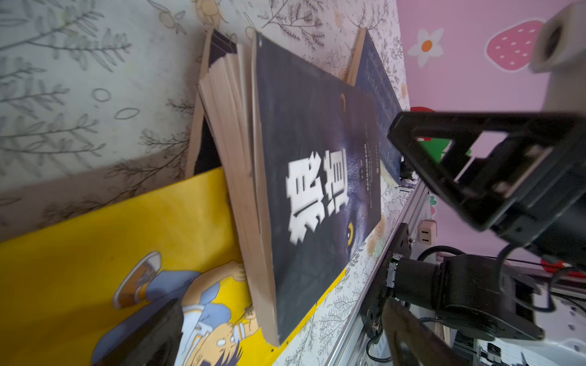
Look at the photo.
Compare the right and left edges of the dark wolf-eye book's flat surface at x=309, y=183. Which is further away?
Right
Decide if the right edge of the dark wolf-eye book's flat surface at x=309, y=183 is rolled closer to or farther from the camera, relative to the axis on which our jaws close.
Farther
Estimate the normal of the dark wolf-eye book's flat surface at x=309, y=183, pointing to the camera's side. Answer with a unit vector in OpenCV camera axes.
x=0.81, y=0.03, z=-0.58
